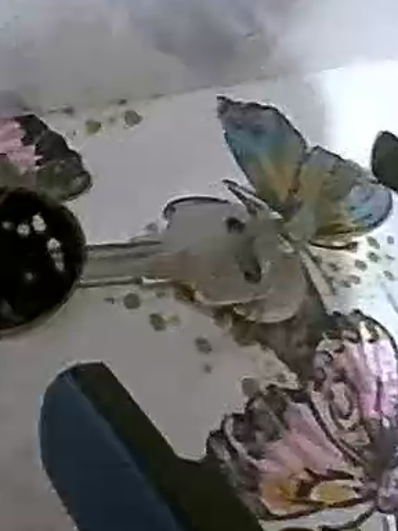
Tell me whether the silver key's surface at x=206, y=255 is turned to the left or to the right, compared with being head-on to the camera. To the right.
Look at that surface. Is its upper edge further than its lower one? Yes.
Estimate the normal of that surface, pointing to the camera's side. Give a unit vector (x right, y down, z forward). (0.48, -0.48, -0.73)
